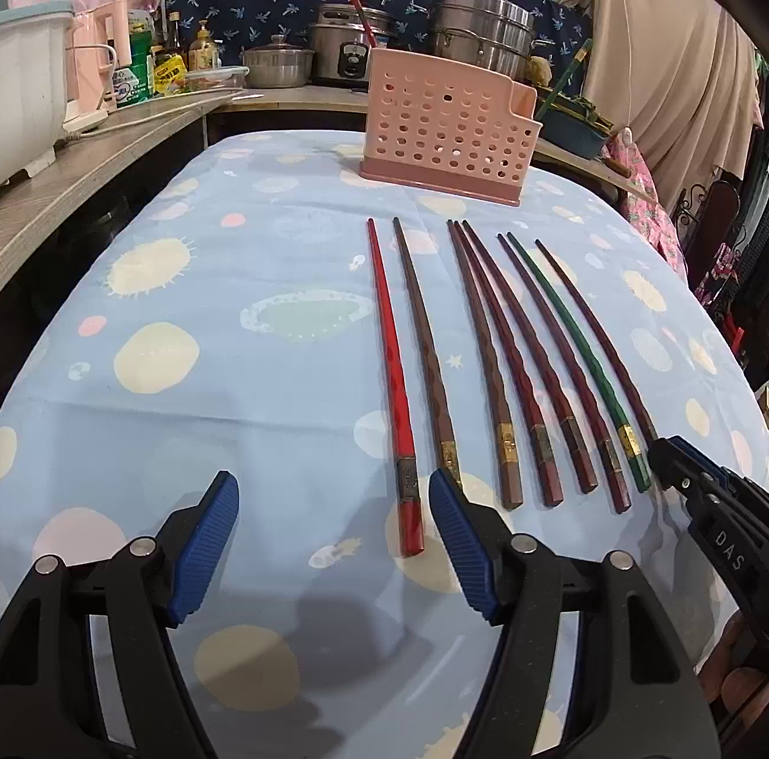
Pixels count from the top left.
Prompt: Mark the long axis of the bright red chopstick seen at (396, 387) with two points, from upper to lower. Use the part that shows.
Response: (369, 218) and (413, 556)

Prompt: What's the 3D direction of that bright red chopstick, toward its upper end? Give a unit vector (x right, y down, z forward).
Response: x=-0.09, y=-0.79, z=0.60

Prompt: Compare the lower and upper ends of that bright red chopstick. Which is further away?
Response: The upper end.

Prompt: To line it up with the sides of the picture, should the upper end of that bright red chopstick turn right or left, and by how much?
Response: Turn it right by 7°.

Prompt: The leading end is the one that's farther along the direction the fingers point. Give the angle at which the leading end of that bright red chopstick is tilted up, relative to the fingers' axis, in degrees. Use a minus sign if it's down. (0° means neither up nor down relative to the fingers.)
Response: 37

